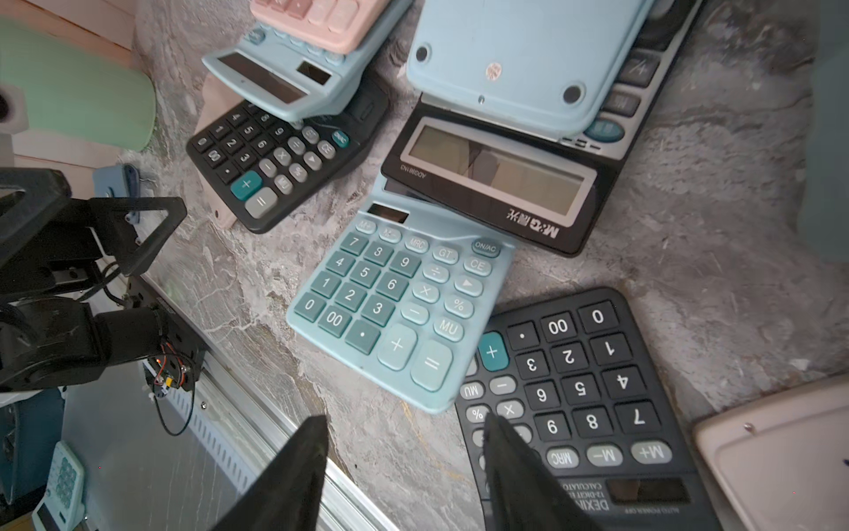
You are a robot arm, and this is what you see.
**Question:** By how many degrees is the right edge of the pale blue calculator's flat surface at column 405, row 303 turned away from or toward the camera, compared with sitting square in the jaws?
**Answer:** 9° toward.

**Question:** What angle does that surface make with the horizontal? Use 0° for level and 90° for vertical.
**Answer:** 41°.

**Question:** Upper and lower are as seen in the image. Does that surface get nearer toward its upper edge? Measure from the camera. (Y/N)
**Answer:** N

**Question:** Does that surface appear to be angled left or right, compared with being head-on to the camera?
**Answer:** Left.

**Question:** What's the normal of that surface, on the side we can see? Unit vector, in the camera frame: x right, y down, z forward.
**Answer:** [-0.12, -0.58, -0.81]

